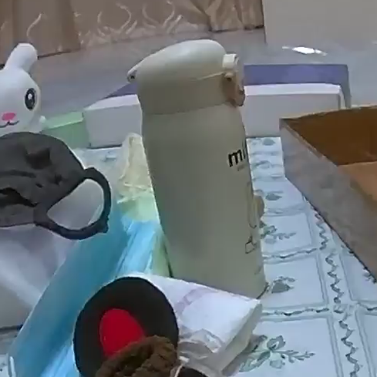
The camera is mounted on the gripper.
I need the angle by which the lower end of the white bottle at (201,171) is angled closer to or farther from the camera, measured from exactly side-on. 16° farther from the camera.
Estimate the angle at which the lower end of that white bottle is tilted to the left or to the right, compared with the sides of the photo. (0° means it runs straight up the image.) 8° to the right.
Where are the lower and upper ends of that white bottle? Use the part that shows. (220,302) and (181,41)
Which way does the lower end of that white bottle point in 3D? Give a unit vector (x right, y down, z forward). x=0.15, y=0.95, z=0.28
